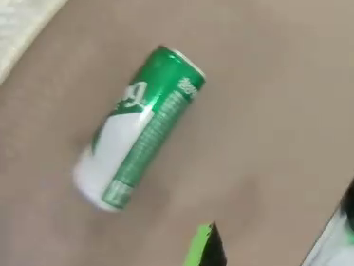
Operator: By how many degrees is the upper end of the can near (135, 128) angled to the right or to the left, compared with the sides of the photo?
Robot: right by 32 degrees
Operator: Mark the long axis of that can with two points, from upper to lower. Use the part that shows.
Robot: (183, 55) and (92, 203)
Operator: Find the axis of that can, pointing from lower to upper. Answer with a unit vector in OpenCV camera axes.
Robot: [0.53, -0.84, 0.04]
